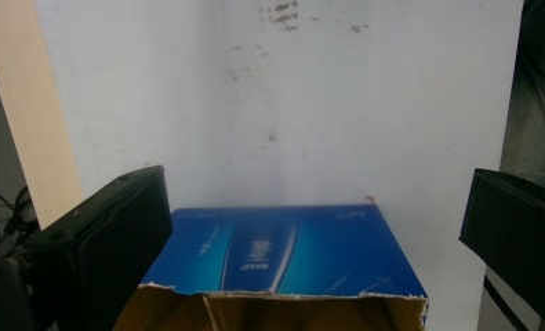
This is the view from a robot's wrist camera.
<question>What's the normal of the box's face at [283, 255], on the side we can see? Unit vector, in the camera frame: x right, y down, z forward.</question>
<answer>(-0.05, -0.97, -0.24)</answer>
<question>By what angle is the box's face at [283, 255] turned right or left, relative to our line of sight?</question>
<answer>4 deg left</answer>
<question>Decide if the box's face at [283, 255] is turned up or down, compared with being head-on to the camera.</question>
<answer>Up</answer>
